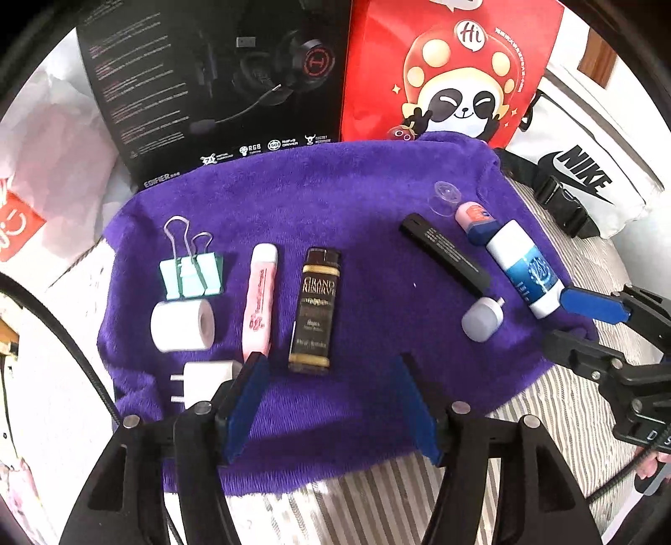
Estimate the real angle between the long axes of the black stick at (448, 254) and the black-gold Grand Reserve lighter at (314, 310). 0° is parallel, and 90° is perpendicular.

51 degrees

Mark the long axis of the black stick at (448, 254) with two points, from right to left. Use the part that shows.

(489, 293) and (404, 218)

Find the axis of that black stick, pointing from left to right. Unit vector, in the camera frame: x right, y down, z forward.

x=0.71, y=0.65, z=-0.28

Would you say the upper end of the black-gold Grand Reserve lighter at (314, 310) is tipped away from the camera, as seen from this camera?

yes

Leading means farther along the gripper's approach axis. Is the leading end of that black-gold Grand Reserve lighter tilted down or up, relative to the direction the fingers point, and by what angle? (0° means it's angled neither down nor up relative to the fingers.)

50 degrees up

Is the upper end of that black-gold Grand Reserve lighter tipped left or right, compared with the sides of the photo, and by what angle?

8 degrees right

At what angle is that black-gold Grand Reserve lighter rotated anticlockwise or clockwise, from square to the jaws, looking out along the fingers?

8 degrees clockwise

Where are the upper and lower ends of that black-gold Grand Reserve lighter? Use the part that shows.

(323, 247) and (306, 374)

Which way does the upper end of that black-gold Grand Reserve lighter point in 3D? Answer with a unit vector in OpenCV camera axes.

x=0.10, y=-0.87, z=0.48

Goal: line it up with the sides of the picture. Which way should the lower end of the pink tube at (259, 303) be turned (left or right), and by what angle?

turn it 7 degrees right

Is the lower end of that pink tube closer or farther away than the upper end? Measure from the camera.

closer

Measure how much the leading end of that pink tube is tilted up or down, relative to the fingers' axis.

50 degrees up

